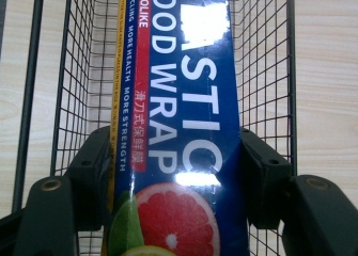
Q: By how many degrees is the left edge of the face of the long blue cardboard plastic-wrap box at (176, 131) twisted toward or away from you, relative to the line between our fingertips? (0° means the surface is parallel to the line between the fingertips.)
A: toward by 5 degrees
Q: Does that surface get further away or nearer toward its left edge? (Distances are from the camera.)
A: nearer
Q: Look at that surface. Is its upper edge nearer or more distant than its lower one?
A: more distant
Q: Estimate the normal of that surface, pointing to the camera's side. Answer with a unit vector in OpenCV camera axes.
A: (0.21, -0.26, -0.94)
